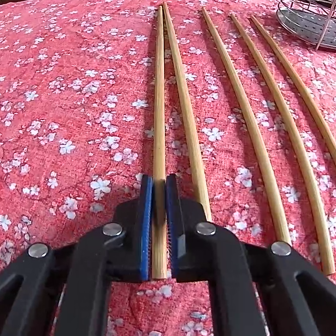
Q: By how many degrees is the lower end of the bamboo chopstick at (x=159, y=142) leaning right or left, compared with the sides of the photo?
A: 0°
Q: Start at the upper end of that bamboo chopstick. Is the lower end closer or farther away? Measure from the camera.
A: closer
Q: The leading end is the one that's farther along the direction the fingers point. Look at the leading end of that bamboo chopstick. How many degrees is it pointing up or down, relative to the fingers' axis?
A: 36° up
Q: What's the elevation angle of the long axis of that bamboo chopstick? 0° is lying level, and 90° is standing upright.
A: 1°
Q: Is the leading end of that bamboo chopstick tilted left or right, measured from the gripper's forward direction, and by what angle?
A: 0°
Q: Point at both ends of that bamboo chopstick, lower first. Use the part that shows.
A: (x=159, y=279) and (x=159, y=5)
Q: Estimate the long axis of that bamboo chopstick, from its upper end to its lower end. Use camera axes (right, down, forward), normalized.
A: x=0.02, y=0.88, z=-0.47
